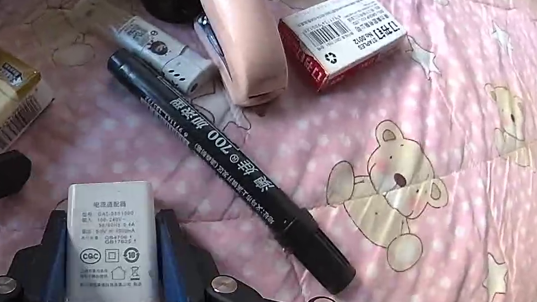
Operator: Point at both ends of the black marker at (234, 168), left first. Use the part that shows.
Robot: (112, 55) and (345, 286)
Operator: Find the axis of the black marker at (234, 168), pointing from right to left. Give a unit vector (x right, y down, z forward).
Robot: (-0.73, -0.68, 0.05)
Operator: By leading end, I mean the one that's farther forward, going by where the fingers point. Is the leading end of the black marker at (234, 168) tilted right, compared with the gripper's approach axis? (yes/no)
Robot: no
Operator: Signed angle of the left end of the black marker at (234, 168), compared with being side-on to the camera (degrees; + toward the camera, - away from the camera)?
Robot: -7
